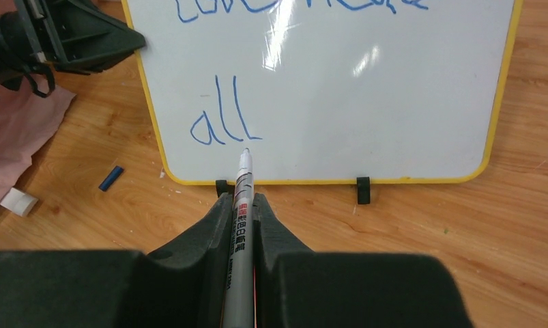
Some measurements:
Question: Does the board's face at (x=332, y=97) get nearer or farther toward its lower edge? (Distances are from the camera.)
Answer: Farther

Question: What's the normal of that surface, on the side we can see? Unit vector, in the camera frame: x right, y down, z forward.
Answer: [-0.17, 0.41, -0.90]

